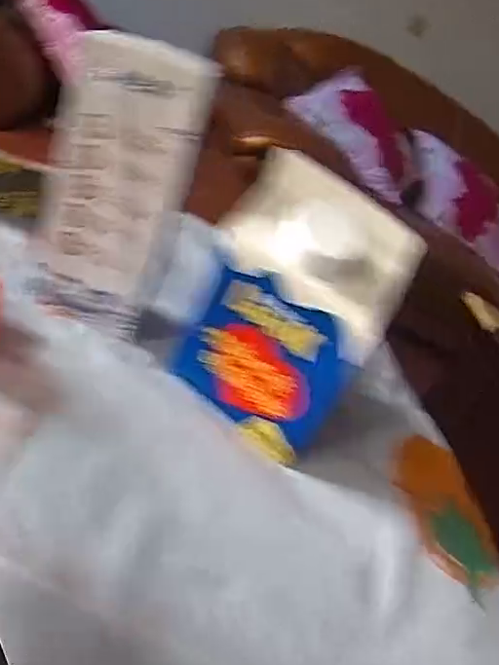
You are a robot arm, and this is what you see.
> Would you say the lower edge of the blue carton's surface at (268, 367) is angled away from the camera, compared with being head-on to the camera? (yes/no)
yes
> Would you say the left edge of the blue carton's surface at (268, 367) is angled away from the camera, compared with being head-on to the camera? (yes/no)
yes
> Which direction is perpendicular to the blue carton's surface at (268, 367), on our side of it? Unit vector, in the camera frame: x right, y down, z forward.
x=-0.32, y=0.28, z=-0.90
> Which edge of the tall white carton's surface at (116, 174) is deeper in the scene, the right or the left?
left
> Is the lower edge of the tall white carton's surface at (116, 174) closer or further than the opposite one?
further
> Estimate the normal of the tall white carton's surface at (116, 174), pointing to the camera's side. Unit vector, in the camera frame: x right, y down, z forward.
x=-0.07, y=0.45, z=-0.89
